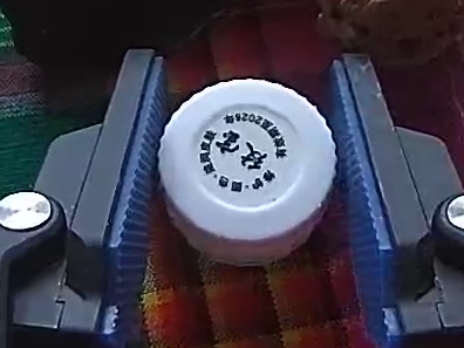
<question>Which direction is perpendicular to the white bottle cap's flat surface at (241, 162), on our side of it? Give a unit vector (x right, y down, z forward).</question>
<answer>(-0.03, -0.30, -0.95)</answer>
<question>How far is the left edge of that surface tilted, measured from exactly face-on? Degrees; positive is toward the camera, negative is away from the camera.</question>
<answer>-1</answer>
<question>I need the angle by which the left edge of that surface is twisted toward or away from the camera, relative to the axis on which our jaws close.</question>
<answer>Away from the camera by 1 degree</answer>
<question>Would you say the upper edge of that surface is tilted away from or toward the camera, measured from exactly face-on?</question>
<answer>Away from the camera</answer>
